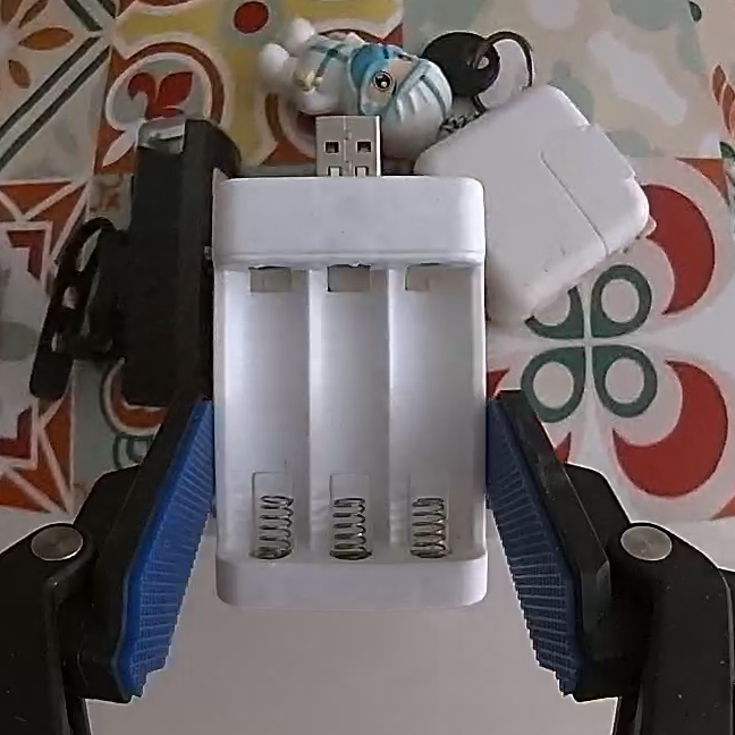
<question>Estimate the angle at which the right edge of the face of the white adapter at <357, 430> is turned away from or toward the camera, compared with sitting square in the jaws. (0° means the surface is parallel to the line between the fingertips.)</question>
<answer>2° toward</answer>
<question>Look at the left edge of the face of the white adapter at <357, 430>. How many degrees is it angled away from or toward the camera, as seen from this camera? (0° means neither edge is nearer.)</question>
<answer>1° away</answer>
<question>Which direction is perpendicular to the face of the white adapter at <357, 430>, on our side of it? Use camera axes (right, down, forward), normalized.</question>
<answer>[-0.01, -0.02, -1.00]</answer>
